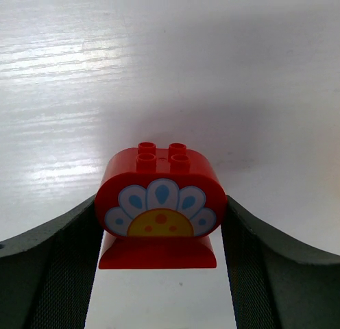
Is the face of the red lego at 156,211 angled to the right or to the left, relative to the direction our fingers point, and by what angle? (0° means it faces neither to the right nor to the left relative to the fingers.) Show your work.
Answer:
Normal (right, down, forward): (0.06, 0.43, -0.90)
Fingers: (0.02, -0.77, 0.64)
Result: right by 5°
